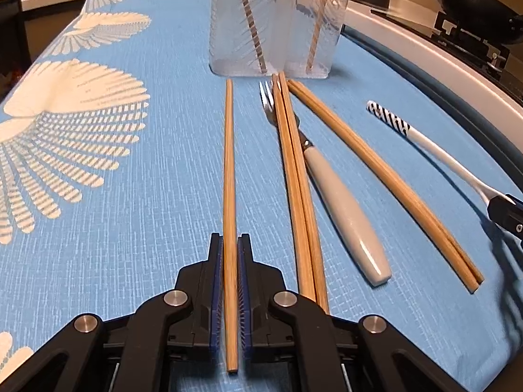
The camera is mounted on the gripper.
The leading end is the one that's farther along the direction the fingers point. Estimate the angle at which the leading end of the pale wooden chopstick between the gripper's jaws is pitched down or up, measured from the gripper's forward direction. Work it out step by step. Ends: upper (228, 79); lower (232, 372)
Axis, lower to upper (right, down, forward): (-0.09, -0.69, 0.72)
Fingers: (-0.11, -0.35, 0.93)
Result: 23° up
